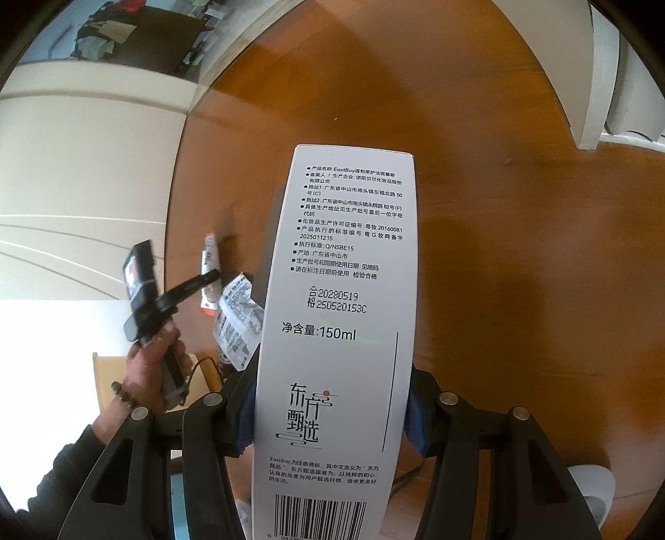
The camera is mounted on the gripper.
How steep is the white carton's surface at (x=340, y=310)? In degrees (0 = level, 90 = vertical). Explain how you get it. Normal (right, down, forward): [-0.06, -0.27, -0.96]
Up: [-0.66, -0.04, -0.75]
Result: 39°
